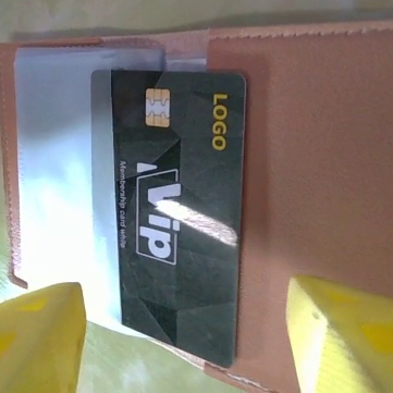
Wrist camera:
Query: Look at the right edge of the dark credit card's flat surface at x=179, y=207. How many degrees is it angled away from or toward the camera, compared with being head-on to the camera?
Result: toward the camera by 33°
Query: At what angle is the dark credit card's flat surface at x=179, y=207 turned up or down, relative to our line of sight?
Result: down by 18°
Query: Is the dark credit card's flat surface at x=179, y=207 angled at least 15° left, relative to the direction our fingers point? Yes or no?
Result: yes
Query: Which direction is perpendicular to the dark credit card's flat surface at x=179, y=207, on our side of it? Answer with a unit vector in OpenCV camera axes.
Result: (-0.49, 0.25, -0.83)
